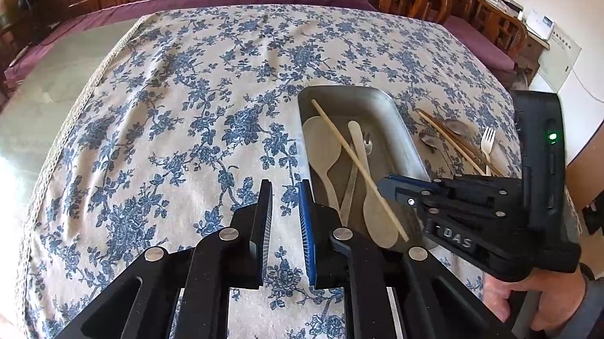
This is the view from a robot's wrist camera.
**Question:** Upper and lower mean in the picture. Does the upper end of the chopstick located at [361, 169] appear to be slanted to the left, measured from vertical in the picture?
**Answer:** Yes.

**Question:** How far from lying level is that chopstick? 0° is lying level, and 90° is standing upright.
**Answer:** 11°.

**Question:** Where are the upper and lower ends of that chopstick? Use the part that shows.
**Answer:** [312, 99] and [407, 241]

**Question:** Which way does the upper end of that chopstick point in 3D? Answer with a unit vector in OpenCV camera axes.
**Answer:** x=-0.50, y=-0.83, z=0.24

